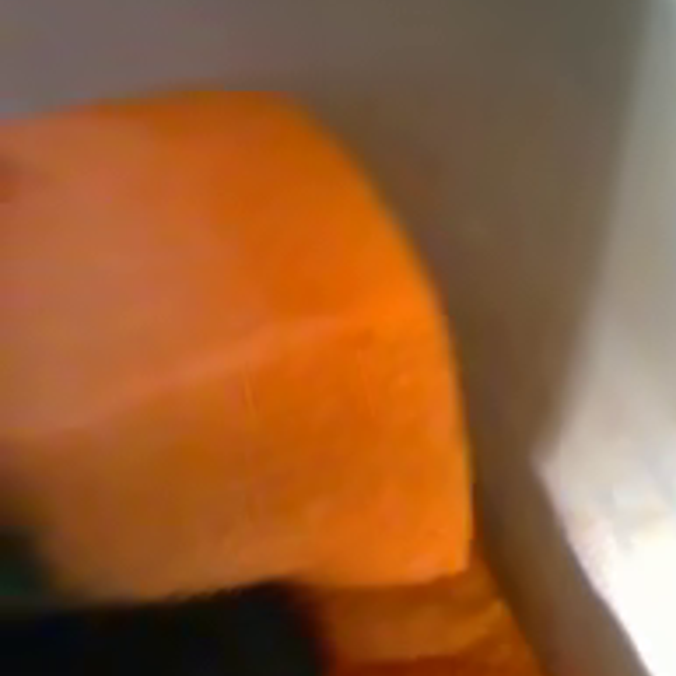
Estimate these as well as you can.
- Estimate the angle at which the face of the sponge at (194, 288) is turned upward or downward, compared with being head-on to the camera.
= 15 deg upward.
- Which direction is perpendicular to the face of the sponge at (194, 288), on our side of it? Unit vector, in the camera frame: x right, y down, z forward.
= [-0.02, -0.23, -0.97]
